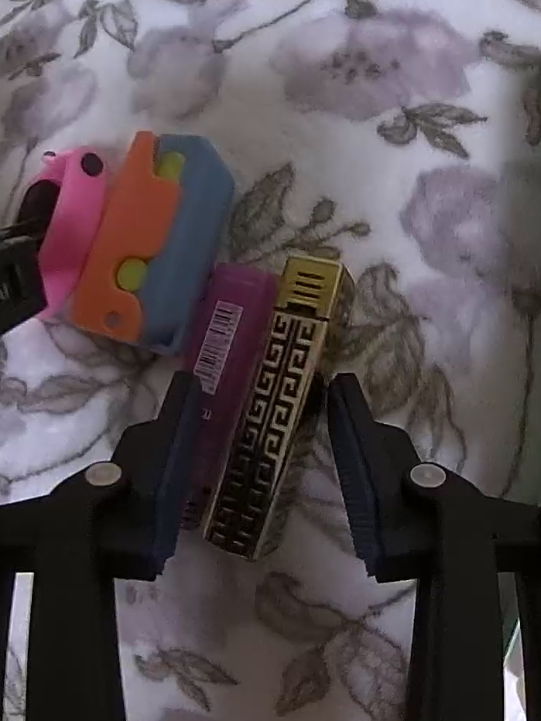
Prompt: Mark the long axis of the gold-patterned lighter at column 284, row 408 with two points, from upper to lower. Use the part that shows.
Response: column 328, row 259 and column 235, row 555

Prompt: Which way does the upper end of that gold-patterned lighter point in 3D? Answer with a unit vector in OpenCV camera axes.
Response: (0.29, -0.96, 0.03)

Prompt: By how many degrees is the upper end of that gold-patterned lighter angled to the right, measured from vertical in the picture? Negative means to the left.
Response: 18

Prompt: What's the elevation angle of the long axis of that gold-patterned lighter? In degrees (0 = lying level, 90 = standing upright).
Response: 1°

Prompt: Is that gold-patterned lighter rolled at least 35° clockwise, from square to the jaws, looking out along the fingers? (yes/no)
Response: no

